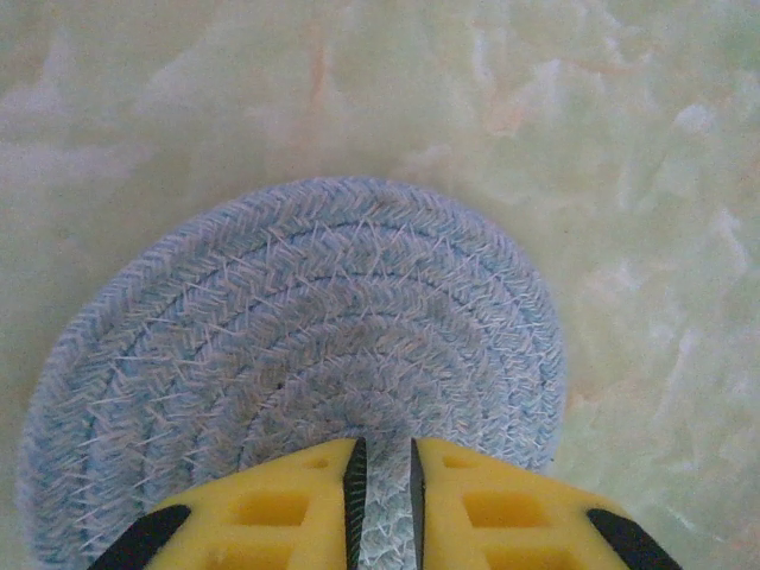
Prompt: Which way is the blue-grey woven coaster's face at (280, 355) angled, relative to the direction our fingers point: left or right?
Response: Right

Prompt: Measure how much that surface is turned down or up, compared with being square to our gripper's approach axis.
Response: Up by 15°

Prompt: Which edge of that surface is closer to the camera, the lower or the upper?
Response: Upper

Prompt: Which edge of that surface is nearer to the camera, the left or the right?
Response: Left

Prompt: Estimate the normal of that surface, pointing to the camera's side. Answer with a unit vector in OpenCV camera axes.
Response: x=0.38, y=0.22, z=-0.90

